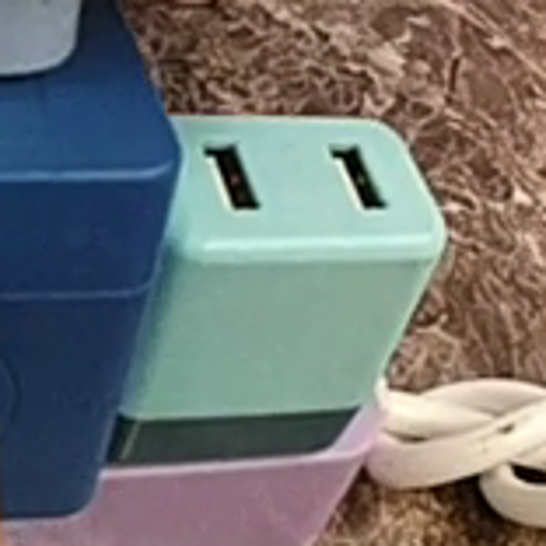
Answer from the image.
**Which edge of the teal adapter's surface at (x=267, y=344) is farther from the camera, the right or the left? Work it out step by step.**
Normal (right, down, forward): (0.28, 0.71, -0.64)
Result: The right edge.

